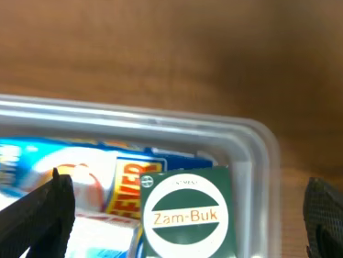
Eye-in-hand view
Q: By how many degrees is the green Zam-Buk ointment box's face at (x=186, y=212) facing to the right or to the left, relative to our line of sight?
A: 0°
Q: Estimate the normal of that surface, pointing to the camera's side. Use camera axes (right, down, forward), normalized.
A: (-0.05, -0.17, -0.98)
